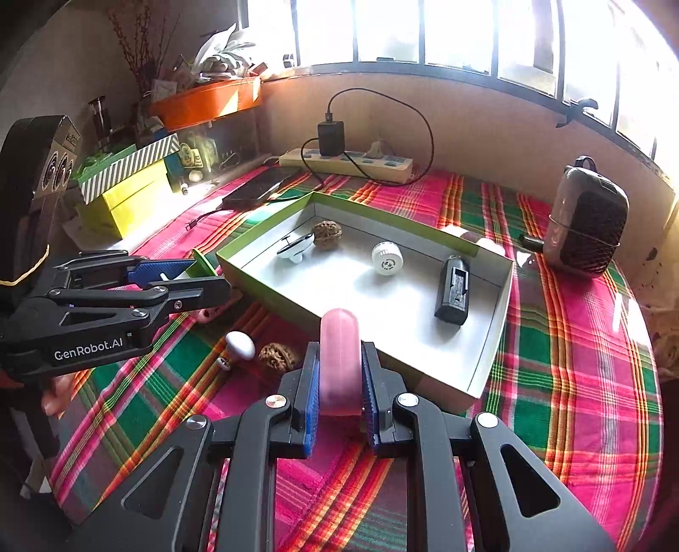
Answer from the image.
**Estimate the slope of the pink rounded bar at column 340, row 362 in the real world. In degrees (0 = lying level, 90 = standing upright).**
23 deg

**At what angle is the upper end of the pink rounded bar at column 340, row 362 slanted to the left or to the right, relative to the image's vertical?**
left by 1 deg

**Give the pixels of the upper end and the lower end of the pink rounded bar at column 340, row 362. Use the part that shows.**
column 339, row 308 and column 342, row 415

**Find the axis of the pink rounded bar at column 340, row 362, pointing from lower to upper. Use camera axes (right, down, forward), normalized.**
(-0.03, -0.91, 0.42)

